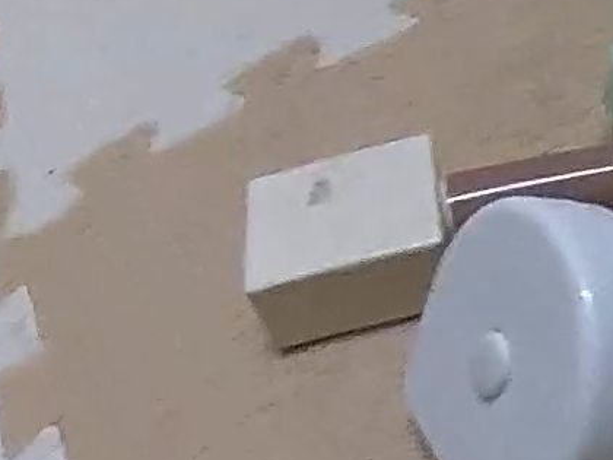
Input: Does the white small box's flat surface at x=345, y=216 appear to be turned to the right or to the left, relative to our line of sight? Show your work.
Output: Normal (right, down, forward): x=-0.31, y=-0.62, z=-0.72
Result: left
